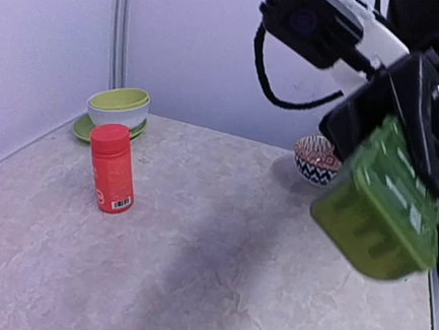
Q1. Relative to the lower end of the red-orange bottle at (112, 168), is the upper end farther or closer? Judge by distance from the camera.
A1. closer

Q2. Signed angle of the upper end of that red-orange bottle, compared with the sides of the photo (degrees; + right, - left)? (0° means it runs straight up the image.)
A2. -6

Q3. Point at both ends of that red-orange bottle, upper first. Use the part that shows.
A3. (108, 124) and (117, 212)

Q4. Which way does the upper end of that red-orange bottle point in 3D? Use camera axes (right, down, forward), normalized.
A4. [0.05, -0.89, -0.45]

